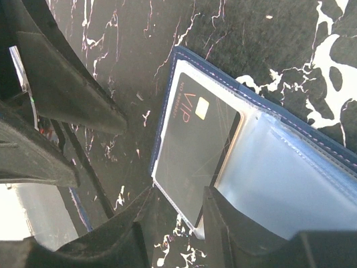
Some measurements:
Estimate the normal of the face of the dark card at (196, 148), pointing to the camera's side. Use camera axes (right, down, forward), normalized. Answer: [-0.80, 0.12, -0.58]
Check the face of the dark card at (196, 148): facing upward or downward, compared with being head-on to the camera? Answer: Down.
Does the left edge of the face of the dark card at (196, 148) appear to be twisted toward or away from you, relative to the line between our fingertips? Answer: Away.
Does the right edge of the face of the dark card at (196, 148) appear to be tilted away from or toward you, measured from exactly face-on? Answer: Toward.
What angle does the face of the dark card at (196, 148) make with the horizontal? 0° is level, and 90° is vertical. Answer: 2 deg.
